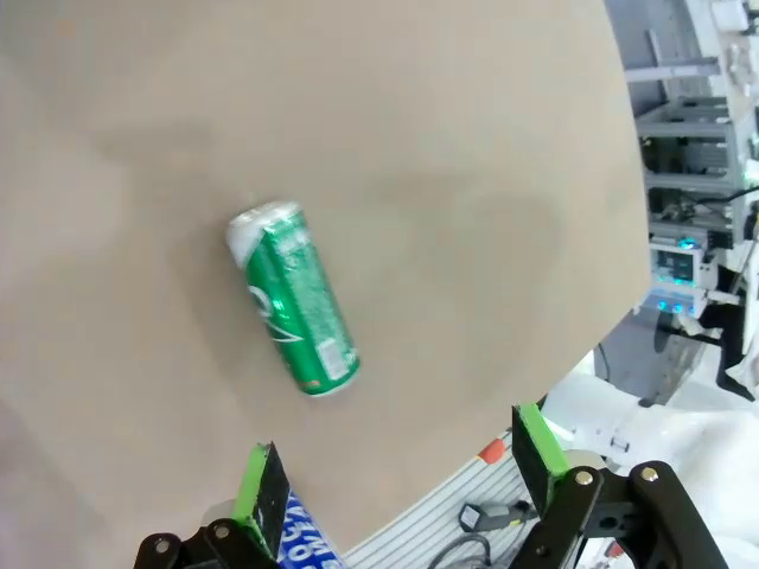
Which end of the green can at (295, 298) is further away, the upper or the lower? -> Lower.
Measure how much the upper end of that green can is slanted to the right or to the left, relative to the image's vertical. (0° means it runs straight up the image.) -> Left by 23 degrees.
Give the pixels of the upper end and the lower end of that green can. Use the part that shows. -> (257, 206) and (335, 390)
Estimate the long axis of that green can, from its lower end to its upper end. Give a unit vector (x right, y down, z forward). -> (-0.31, -0.89, -0.33)
